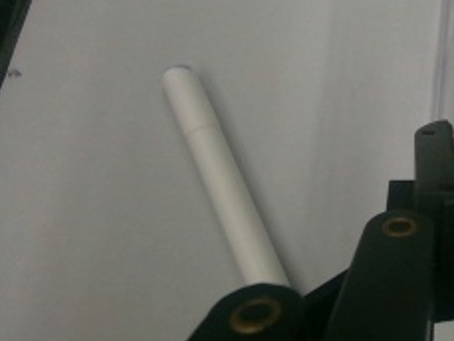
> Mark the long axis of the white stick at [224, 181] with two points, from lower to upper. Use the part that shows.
[271, 293] and [177, 66]
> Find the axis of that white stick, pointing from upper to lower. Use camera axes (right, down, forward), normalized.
[0.34, 0.85, -0.41]
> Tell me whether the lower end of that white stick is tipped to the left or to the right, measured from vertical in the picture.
right
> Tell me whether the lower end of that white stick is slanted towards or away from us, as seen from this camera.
towards
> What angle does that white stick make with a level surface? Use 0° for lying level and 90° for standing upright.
7 degrees
